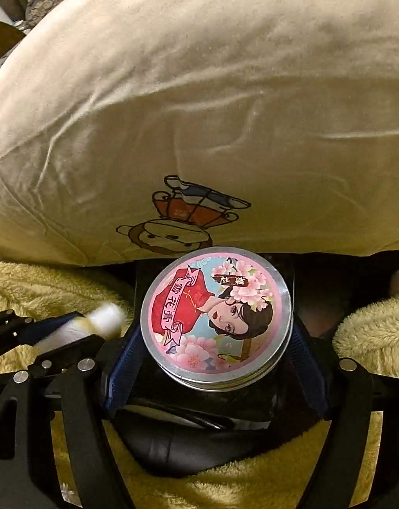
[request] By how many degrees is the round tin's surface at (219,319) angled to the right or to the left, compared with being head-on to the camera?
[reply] 8 degrees left
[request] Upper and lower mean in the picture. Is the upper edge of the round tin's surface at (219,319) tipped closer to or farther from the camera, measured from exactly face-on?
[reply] farther
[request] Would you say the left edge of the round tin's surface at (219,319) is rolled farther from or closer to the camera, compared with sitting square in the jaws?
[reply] farther
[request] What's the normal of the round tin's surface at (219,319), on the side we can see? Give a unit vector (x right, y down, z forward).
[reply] (-0.19, -0.60, -0.78)
